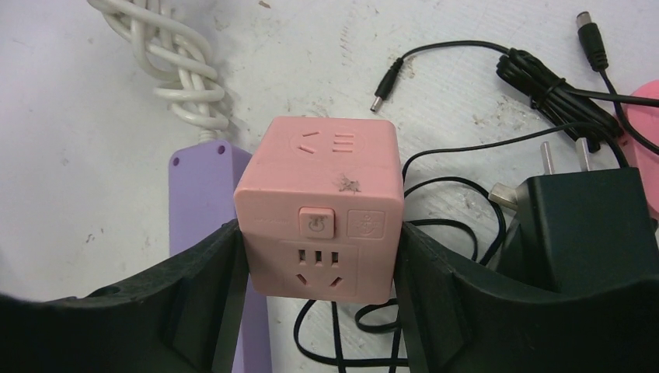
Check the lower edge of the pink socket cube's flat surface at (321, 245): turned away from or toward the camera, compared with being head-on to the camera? away
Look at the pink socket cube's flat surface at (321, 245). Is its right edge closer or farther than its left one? closer
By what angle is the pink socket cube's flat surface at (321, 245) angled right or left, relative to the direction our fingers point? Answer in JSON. {"direction": "left", "degrees": 7}
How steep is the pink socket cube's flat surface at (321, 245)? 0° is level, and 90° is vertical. 44°
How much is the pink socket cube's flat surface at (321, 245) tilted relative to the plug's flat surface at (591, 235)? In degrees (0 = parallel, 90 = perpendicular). 46°
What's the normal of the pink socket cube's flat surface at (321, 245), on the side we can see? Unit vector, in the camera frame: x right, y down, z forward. (-0.10, 0.54, -0.83)
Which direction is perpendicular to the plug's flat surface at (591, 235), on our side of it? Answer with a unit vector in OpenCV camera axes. (-0.30, -0.21, -0.93)
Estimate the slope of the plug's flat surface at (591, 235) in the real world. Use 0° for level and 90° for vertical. 3°
